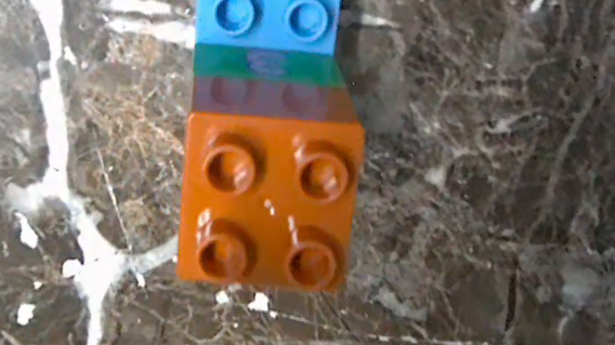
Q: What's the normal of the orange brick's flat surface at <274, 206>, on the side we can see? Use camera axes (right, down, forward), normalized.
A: x=0.19, y=0.41, z=-0.89
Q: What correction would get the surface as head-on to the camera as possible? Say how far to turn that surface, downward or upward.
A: turn it 27° upward
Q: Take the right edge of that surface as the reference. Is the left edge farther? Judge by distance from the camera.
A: no
